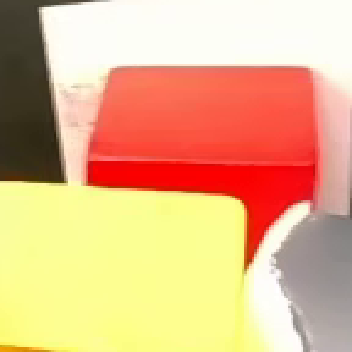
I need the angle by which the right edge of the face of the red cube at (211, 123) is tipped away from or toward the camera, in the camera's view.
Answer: away by 3°
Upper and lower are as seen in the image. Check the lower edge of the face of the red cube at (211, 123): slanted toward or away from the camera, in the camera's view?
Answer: toward
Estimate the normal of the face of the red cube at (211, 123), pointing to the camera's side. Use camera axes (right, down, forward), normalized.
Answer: [0.01, -0.87, -0.49]
